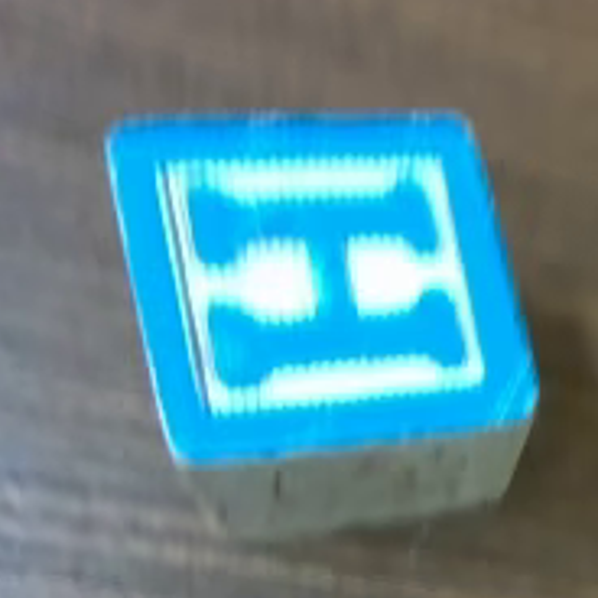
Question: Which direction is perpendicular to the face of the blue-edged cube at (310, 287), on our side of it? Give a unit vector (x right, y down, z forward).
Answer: (-0.05, -0.40, -0.91)

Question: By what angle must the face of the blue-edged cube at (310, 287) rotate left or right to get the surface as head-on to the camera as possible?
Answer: turn it right by 2 degrees

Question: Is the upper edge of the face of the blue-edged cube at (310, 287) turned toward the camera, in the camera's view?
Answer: no

